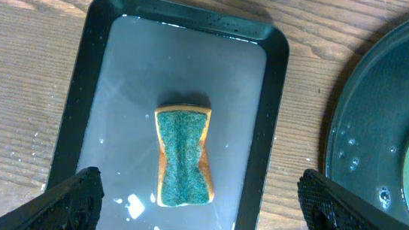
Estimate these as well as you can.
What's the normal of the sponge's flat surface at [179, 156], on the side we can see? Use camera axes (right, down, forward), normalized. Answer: [0.05, 0.00, -1.00]
